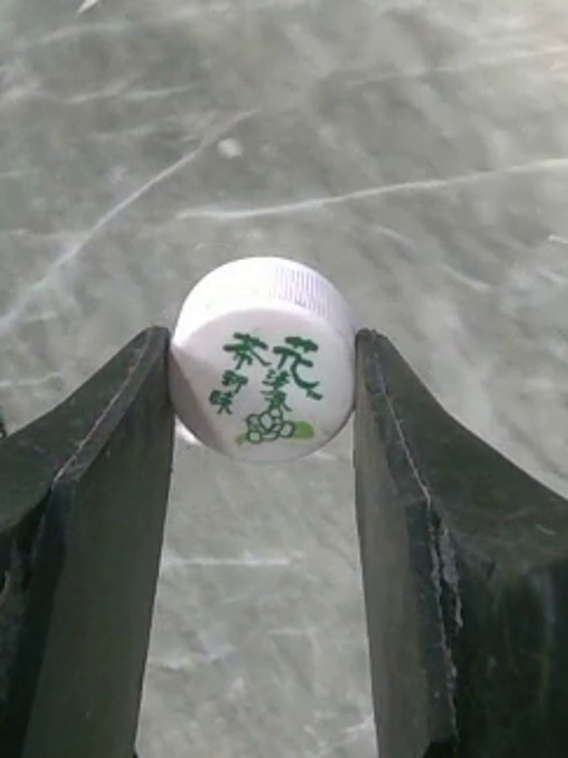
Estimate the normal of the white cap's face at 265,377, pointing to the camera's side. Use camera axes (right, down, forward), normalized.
[-0.01, 0.48, -0.88]
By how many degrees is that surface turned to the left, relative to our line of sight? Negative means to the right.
2
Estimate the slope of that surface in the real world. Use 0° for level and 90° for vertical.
31°
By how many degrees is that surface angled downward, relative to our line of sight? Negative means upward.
29
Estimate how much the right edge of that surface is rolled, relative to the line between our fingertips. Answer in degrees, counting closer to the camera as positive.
-1
